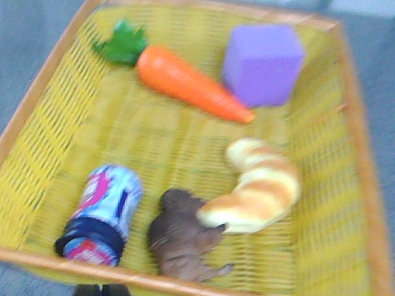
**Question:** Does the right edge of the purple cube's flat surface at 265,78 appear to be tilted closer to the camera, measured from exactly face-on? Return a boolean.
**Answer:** False

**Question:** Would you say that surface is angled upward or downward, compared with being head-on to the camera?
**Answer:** Downward

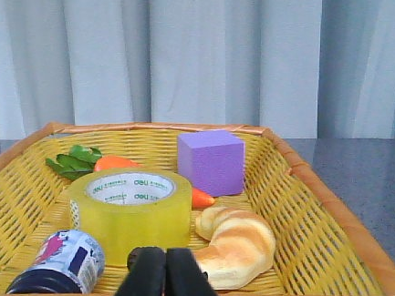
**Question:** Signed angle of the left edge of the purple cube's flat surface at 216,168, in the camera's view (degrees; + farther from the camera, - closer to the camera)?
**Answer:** -21

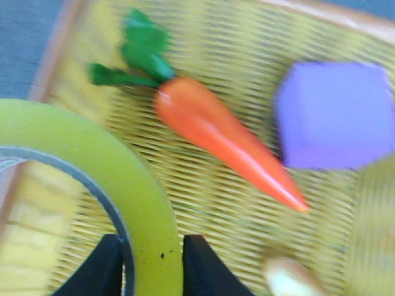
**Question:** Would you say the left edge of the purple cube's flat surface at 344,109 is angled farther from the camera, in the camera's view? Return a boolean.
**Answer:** False

